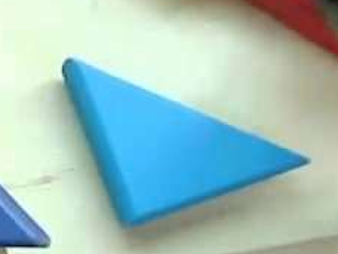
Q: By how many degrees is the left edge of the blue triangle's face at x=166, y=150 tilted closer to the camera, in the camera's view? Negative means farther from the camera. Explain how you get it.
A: Normal (right, down, forward): [0.30, -0.25, -0.92]
Result: 18
